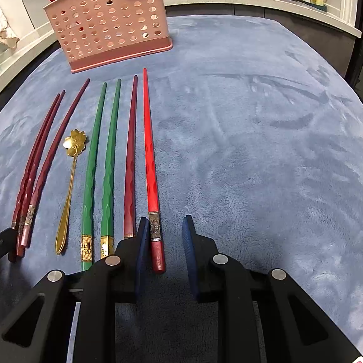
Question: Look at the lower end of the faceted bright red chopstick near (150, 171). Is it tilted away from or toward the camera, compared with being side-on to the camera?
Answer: Toward

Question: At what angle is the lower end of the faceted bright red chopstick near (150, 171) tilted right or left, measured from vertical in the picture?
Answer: Right by 4 degrees

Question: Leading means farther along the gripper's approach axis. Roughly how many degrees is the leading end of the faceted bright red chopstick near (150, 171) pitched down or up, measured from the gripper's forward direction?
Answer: Up by 43 degrees

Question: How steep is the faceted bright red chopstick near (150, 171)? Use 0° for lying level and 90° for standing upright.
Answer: 1 degree

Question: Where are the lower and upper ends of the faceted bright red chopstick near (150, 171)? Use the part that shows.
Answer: (160, 273) and (145, 68)

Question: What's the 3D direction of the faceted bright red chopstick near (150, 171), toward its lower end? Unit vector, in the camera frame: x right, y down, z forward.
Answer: (0.14, 0.86, -0.50)

